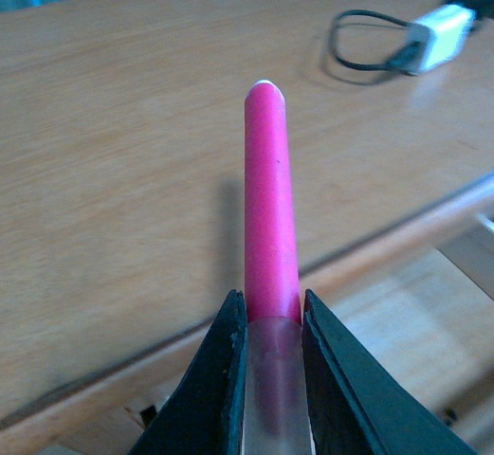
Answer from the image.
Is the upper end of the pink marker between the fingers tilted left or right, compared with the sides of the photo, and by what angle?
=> 2 degrees left
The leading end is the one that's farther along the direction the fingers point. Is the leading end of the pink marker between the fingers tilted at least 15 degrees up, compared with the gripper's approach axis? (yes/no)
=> yes
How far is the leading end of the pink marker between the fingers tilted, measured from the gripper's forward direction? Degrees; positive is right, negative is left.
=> 1
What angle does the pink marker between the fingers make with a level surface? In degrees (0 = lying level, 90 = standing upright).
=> 6 degrees
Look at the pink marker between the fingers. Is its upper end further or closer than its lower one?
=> further
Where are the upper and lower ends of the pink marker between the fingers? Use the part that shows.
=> (262, 80) and (272, 324)
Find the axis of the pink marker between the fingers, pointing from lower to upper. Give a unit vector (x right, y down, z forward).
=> x=0.00, y=-0.83, z=0.56
